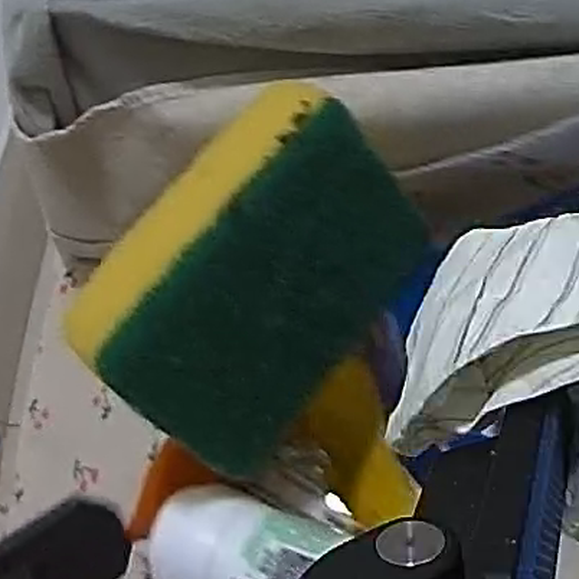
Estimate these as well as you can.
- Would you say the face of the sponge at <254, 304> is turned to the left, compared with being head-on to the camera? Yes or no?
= No.
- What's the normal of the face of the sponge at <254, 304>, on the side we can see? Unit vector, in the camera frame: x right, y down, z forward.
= x=0.38, y=0.36, z=-0.85
